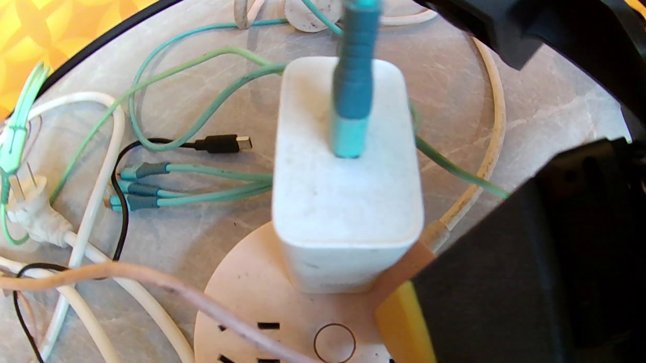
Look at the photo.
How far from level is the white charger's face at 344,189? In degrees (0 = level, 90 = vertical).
4°
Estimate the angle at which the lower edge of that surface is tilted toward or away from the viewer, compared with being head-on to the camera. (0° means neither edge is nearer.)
20° toward the viewer
